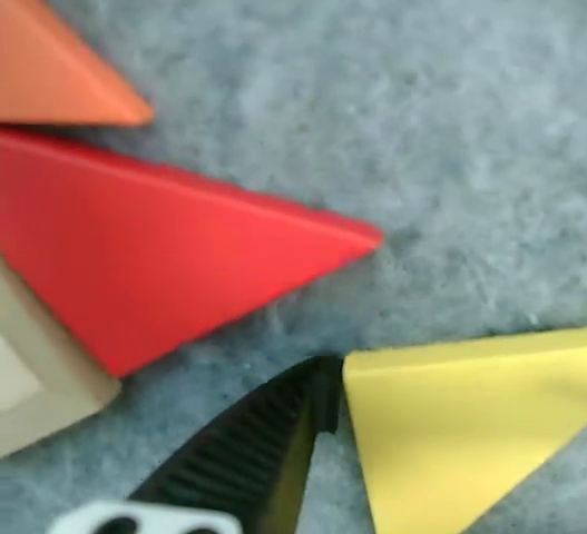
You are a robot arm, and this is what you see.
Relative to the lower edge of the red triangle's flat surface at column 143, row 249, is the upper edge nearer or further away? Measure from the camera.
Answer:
nearer
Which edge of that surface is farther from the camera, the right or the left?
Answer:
left
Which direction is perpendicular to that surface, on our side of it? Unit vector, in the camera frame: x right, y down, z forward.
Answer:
[-0.23, 0.38, -0.89]
